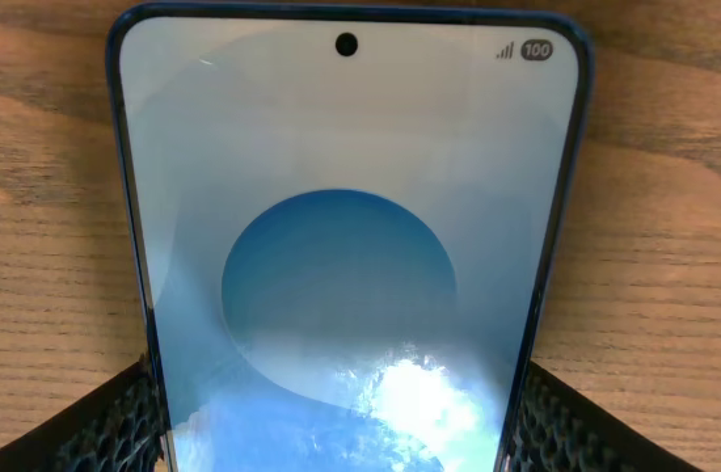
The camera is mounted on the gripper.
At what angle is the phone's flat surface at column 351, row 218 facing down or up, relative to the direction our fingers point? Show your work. Normal (right, down, forward): [0.04, 0.35, -0.94]
Fingers: [-0.04, -0.44, 0.90]
Result: 5° up
